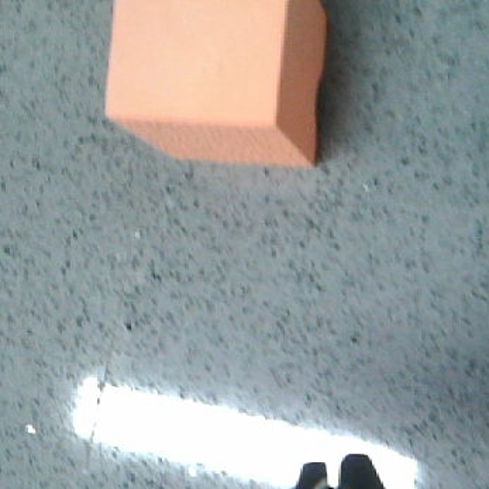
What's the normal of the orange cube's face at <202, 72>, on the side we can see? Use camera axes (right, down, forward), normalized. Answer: (-0.28, -0.17, -0.94)
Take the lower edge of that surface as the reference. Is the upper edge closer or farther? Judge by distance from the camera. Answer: farther
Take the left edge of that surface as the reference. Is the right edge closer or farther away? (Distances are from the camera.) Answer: closer
